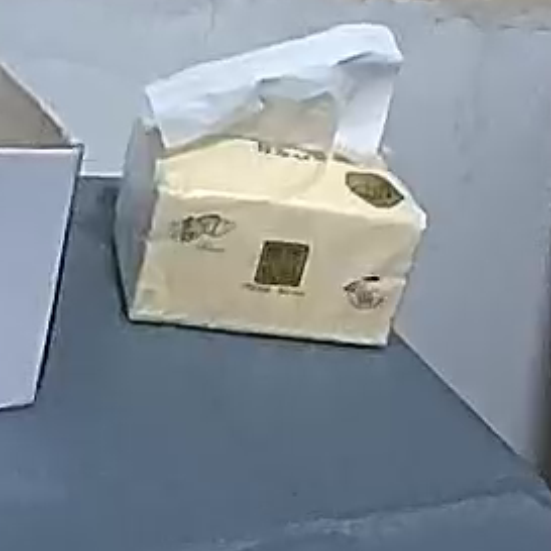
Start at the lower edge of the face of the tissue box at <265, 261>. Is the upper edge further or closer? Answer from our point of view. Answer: closer
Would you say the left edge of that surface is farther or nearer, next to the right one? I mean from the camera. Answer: nearer
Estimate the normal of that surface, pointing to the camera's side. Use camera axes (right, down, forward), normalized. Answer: [0.20, 0.50, -0.84]
